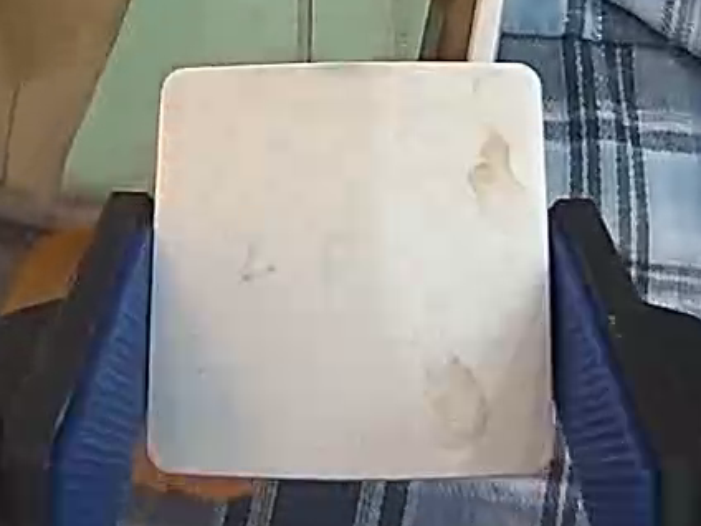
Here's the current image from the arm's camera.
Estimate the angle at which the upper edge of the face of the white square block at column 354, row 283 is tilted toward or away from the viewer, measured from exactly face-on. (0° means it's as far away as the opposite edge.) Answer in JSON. {"direction": "away", "degrees": 8}
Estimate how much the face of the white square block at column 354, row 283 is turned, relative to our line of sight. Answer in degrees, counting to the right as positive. -3
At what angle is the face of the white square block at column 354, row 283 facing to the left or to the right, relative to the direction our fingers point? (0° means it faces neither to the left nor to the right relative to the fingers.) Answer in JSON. {"direction": "left", "degrees": 6}
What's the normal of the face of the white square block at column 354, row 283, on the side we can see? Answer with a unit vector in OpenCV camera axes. (-0.06, -0.16, -0.99)
